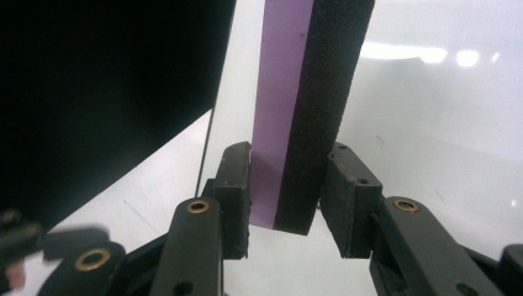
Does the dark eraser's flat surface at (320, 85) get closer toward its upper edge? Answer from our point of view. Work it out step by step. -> Normal (right, down, forward): (-0.10, 0.44, -0.89)
Result: yes
